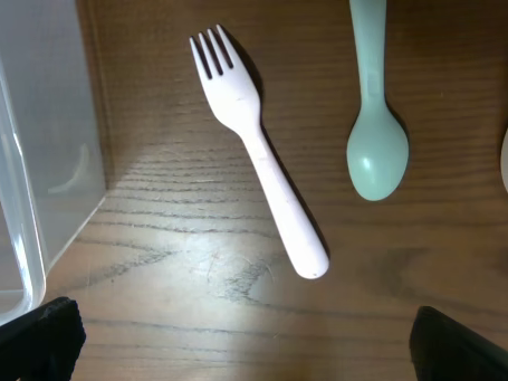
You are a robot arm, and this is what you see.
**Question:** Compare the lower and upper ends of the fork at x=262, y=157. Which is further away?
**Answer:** the lower end

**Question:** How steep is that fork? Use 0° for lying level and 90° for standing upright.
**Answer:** 2°

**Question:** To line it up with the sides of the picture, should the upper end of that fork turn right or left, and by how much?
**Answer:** turn it 25° right

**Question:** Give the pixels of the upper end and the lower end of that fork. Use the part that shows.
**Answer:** x=203, y=31 and x=318, y=277

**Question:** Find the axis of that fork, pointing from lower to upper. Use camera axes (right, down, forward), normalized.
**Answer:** x=-0.41, y=-0.84, z=-0.35

